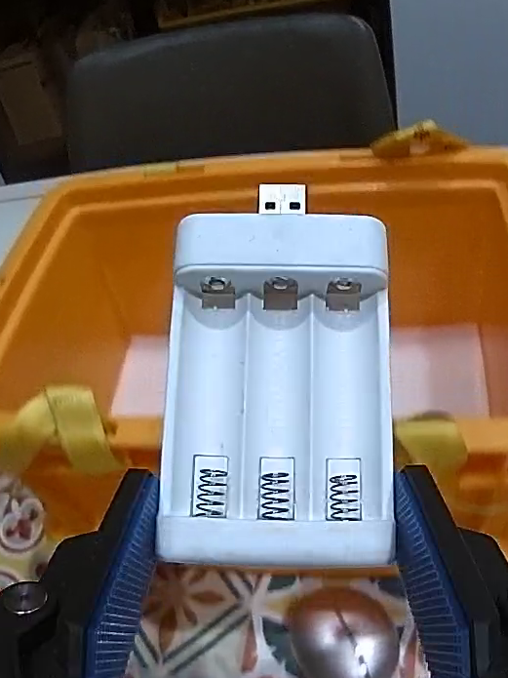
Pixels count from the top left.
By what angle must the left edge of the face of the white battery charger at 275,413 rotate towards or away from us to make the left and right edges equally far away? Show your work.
Normal (right, down, forward): x=-0.06, y=-0.36, z=-0.93
Result: Turn it towards us by 1 deg.
